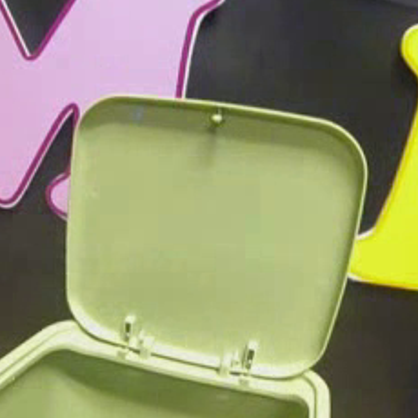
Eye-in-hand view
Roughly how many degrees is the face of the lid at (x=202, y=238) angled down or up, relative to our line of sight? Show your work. Normal (right, down, forward): (-0.26, 0.24, -0.93)
Result: down by 18°
